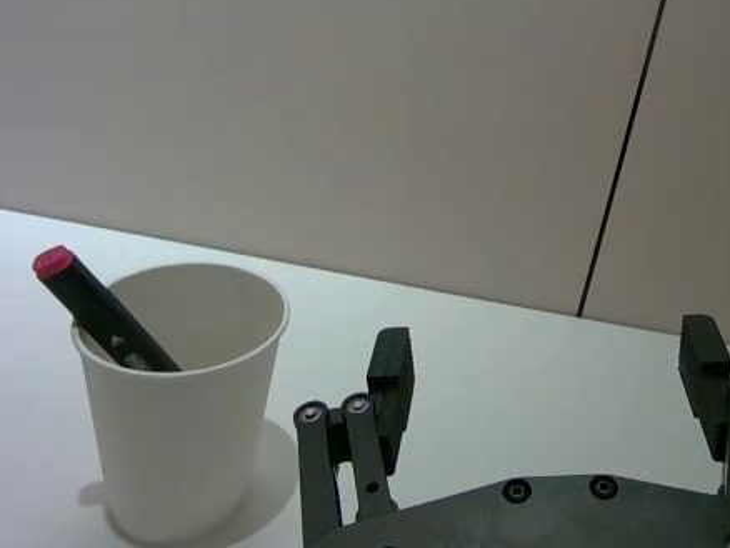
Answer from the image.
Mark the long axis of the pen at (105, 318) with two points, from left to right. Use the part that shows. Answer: (40, 254) and (167, 380)
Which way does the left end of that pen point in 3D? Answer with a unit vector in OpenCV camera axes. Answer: (-0.45, -0.69, -0.57)
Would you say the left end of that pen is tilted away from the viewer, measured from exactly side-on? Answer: no
